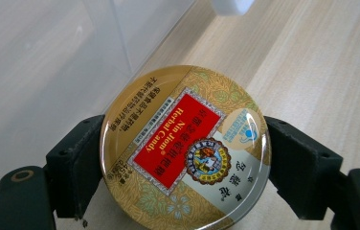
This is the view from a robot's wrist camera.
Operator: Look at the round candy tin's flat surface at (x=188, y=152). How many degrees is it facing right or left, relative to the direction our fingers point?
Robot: left by 1 deg
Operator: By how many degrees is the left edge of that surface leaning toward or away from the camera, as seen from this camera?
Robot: toward by 6 deg
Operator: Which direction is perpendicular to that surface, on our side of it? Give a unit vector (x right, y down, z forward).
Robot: (0.06, -0.20, -0.98)
